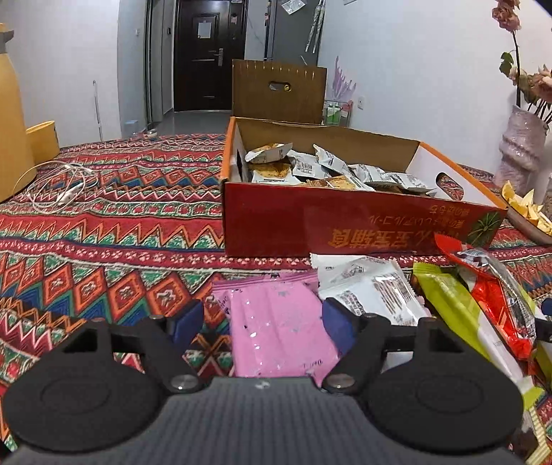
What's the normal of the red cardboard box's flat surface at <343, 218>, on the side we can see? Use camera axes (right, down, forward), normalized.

[0.10, 0.63, -0.77]

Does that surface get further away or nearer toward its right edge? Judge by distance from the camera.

further away

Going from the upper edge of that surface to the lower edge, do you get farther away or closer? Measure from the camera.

farther away

